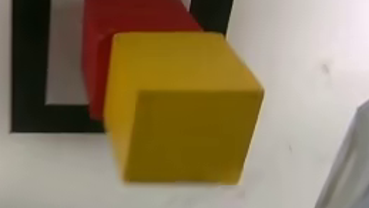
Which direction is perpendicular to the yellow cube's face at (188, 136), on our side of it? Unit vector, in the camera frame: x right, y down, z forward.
[0.27, 0.51, -0.82]
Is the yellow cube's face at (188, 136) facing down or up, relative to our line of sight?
Down.
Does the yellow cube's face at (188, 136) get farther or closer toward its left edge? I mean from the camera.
Closer.
